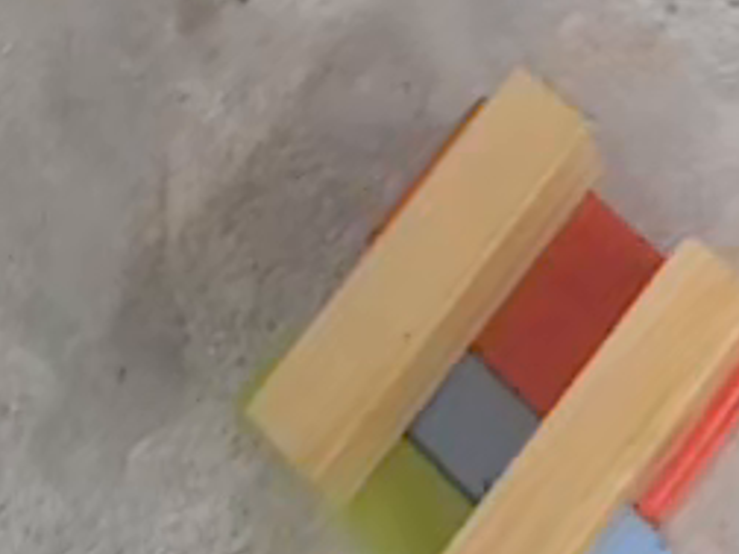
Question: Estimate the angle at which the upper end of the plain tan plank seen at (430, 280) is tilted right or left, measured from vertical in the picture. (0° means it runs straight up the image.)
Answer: right by 36 deg

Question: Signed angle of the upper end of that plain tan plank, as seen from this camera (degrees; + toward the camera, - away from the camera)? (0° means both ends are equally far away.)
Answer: -3

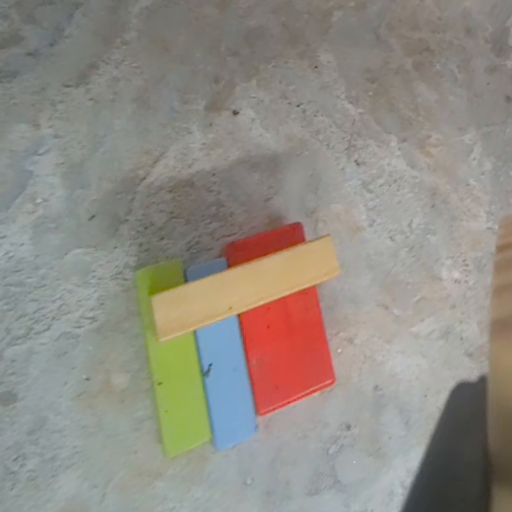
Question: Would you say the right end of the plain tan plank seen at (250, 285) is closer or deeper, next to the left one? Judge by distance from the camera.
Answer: deeper

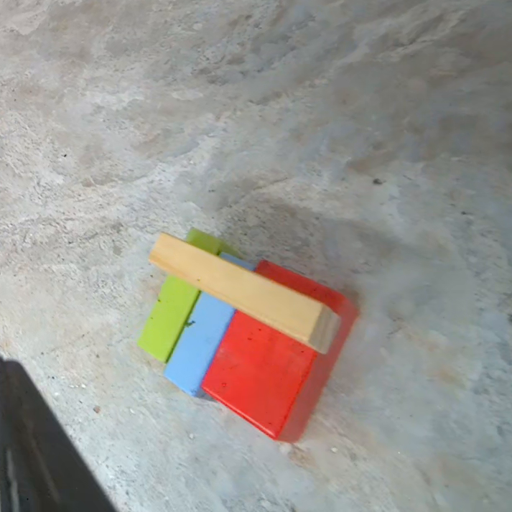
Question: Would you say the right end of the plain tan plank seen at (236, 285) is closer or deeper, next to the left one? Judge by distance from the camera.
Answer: closer

